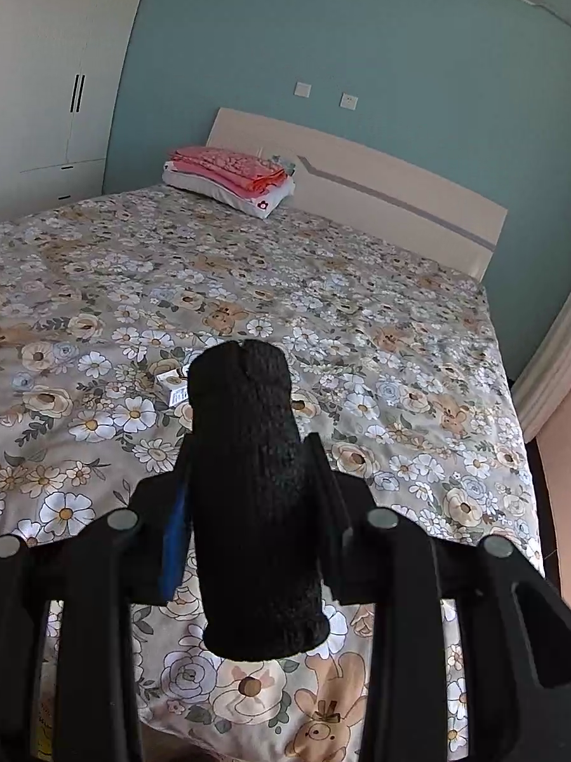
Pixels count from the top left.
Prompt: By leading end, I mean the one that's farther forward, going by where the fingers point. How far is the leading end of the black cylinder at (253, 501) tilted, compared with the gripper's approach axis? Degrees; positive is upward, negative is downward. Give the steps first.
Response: Ends: upper (236, 341); lower (272, 658)
Axis, lower to upper (right, down, forward): x=-0.14, y=-0.92, z=0.36
Fingers: x=-0.09, y=-0.33, z=0.94
Result: 49

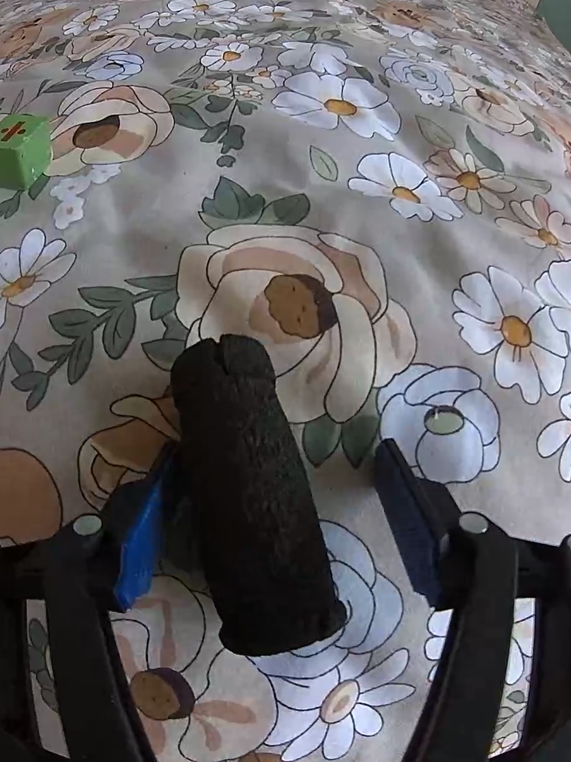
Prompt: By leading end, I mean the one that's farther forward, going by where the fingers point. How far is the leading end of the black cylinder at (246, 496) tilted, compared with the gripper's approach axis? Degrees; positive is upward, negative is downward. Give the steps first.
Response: Ends: upper (209, 338); lower (290, 650)
Axis, lower to upper (right, down, forward): x=-0.27, y=-0.90, z=0.35
Fingers: x=-0.02, y=-0.32, z=0.95
Result: 50

